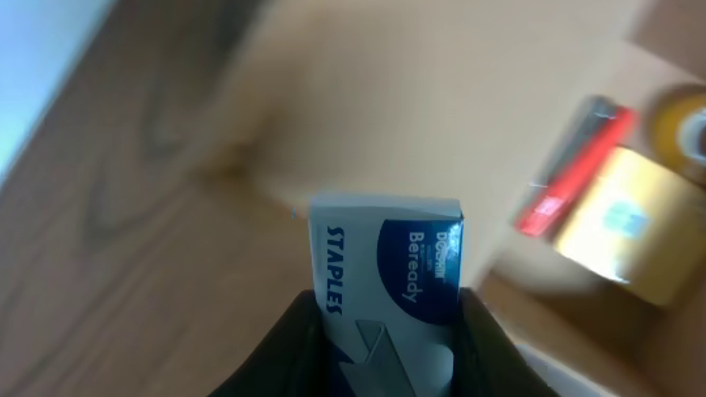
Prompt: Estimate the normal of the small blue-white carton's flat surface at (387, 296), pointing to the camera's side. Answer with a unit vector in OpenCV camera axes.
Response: x=-0.10, y=0.24, z=-0.97

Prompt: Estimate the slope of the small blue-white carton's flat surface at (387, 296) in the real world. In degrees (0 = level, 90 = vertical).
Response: 10°.

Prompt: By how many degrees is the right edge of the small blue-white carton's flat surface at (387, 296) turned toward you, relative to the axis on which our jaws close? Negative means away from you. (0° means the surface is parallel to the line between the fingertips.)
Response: 2

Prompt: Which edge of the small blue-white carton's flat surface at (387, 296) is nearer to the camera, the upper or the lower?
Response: Upper.

